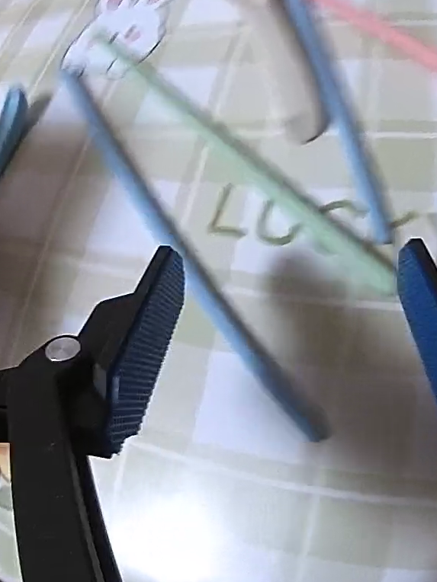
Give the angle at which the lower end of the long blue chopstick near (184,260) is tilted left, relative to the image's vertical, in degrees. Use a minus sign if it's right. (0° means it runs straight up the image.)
-35
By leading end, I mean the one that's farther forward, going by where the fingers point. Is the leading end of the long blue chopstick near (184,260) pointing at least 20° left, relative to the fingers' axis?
Yes.
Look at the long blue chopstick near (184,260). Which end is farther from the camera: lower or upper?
Upper.
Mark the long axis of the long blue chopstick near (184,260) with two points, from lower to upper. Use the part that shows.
(323,438) and (65,67)
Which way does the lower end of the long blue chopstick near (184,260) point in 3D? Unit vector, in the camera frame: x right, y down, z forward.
[0.53, 0.72, -0.45]
